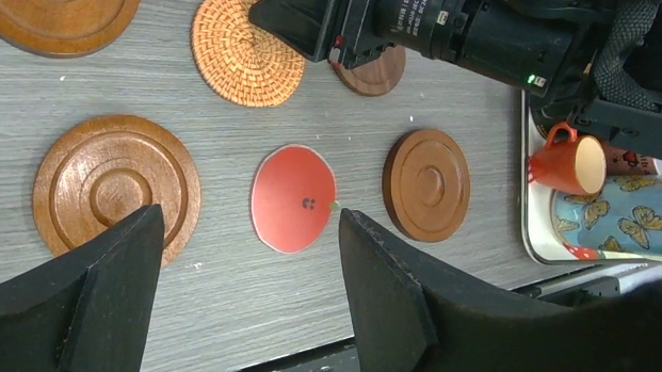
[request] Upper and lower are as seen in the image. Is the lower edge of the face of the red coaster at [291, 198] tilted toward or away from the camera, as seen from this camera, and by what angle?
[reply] 1° away from the camera.
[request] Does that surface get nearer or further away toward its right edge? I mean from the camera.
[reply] Further away.
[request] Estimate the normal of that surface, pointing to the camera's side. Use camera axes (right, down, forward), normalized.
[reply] (0.60, 0.00, -0.80)
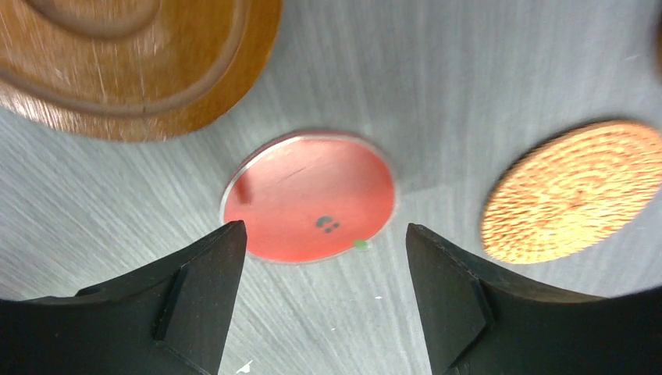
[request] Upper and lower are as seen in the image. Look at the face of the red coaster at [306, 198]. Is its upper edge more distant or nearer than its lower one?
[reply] Nearer.
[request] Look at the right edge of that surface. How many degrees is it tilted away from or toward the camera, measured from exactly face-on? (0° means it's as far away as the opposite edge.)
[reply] 6° away from the camera.
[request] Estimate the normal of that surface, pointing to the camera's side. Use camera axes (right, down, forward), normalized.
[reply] (0.13, 0.62, -0.77)
